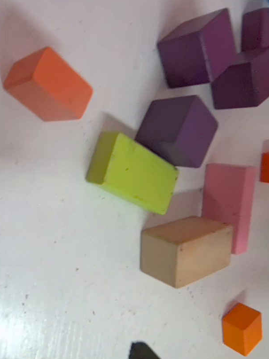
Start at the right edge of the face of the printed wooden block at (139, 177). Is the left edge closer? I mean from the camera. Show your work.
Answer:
Normal (right, down, forward): (0.74, 0.13, -0.66)
Result: Yes
